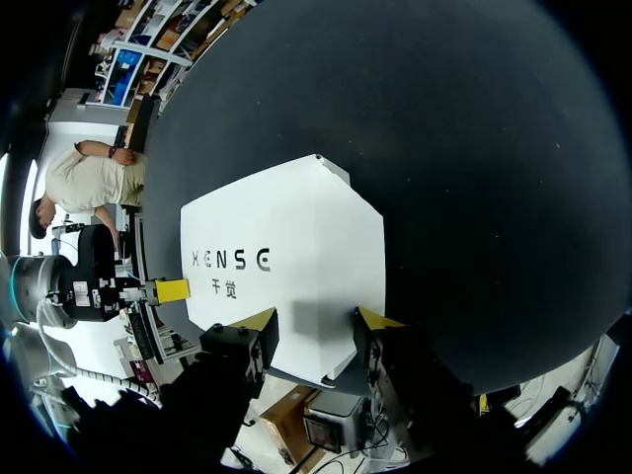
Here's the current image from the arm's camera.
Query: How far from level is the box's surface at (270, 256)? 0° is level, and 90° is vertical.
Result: 1 degree
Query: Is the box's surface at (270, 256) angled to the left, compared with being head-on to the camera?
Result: Yep
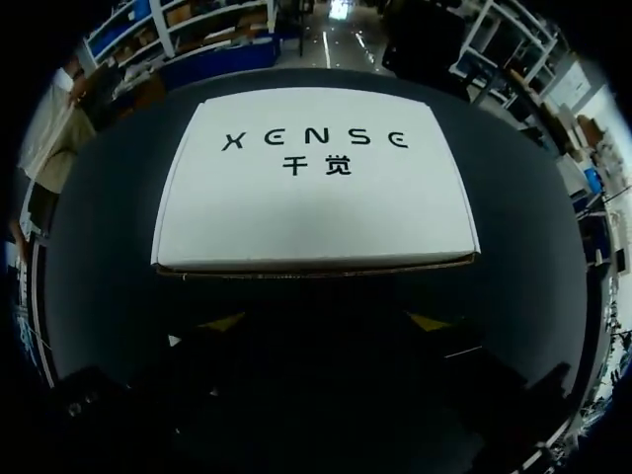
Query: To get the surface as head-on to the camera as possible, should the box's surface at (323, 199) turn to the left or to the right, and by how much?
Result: Turn it 5 degrees left
